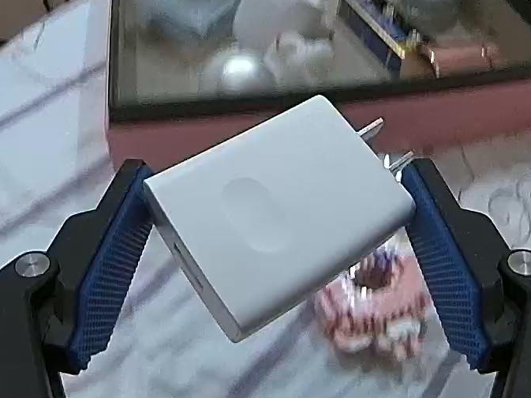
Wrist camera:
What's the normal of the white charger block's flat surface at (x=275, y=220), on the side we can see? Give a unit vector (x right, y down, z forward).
(0.11, -0.40, -0.91)
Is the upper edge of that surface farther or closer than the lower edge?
farther
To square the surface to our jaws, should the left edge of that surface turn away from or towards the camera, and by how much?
turn it 6 deg away from the camera
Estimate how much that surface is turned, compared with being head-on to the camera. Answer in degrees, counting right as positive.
8
